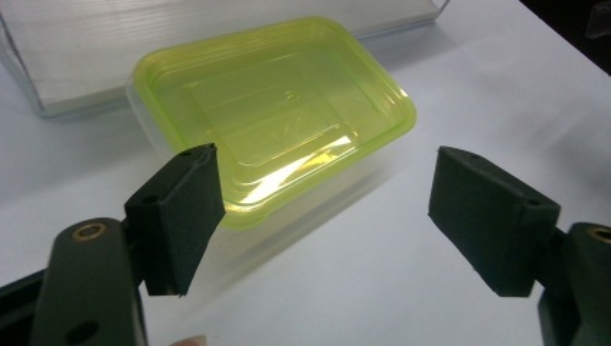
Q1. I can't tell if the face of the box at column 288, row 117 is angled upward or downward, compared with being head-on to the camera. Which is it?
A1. Upward

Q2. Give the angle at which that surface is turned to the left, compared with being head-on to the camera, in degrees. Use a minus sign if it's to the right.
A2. -16

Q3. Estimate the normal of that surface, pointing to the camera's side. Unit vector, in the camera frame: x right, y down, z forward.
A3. (0.26, -0.49, -0.83)

